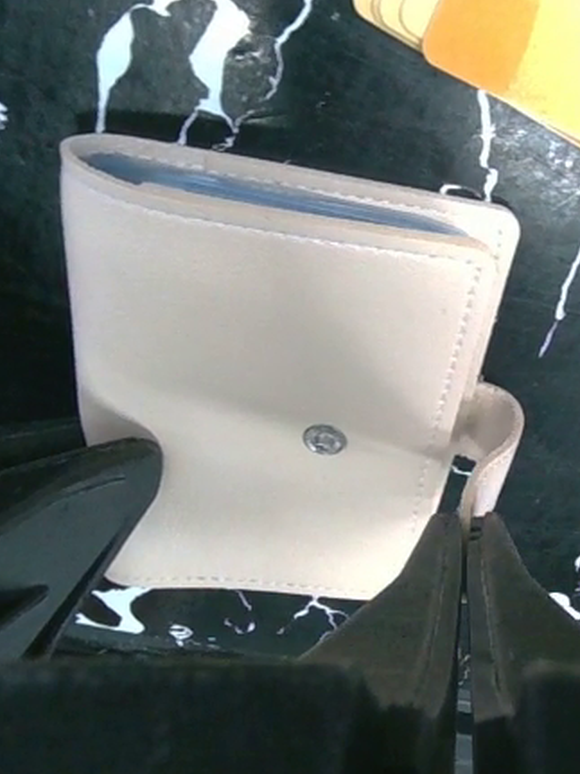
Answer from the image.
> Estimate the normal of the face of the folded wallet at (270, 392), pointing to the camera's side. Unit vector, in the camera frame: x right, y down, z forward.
x=-0.13, y=0.61, z=-0.78
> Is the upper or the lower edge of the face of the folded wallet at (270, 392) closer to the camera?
Upper.
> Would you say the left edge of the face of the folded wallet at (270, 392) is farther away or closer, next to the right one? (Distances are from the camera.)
Farther away.
